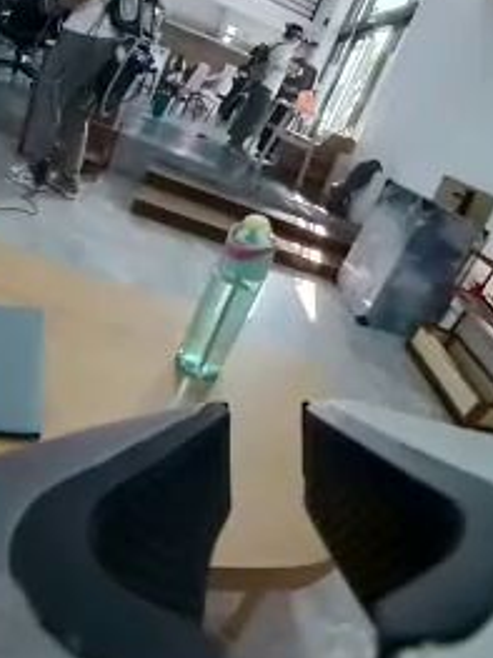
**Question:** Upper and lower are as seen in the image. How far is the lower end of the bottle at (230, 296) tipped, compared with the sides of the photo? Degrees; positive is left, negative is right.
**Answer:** 26

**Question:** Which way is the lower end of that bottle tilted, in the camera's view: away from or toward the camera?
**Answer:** Away from the camera

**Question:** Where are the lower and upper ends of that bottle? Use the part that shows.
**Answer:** (191, 376) and (267, 219)

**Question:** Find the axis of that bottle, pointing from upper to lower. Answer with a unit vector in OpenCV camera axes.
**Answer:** [-0.40, 0.75, 0.52]

